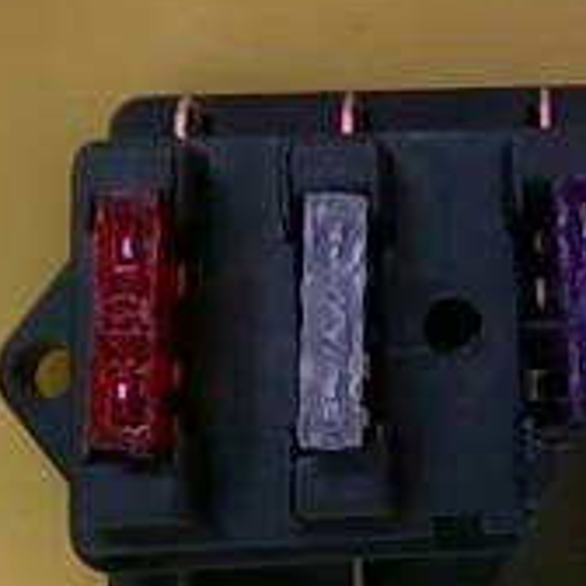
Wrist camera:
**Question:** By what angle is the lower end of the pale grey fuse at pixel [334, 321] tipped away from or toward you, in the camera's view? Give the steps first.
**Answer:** Ends: lower [330, 451]; upper [338, 192]
Axis, upper to lower (right, down, forward): (-0.03, 0.98, -0.19)
Result: toward by 10 degrees

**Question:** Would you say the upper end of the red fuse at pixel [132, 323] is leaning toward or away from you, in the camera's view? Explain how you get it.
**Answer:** Ends: upper [136, 189]; lower [129, 459]
Axis, lower to upper (right, down, forward): (0.00, -0.98, 0.18)
Result: away

